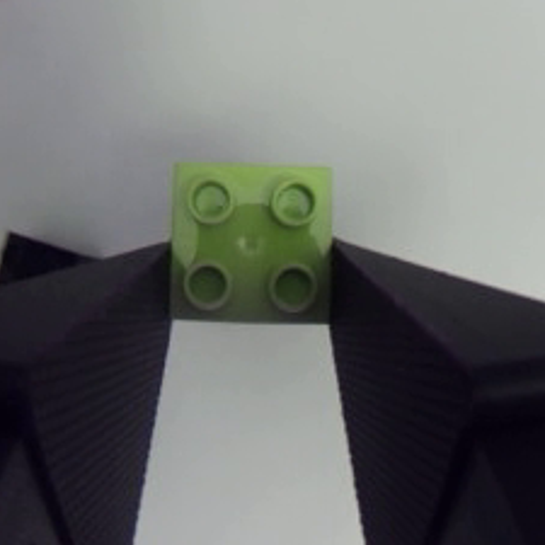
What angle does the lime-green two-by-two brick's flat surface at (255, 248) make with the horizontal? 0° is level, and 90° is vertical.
13 degrees.
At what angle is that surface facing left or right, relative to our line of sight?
2 degrees left.
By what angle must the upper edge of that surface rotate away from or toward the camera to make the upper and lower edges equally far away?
Turn it 2 degrees away from the camera.
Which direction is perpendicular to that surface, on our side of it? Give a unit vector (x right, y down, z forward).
x=-0.01, y=0.08, z=-1.00
